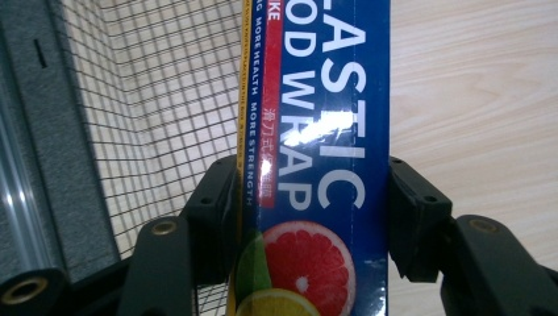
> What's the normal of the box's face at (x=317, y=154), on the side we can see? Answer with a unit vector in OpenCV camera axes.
(0.07, -0.12, -0.99)
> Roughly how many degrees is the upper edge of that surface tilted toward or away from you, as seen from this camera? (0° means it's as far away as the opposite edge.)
8° away from me
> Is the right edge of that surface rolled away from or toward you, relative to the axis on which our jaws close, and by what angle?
4° away from me
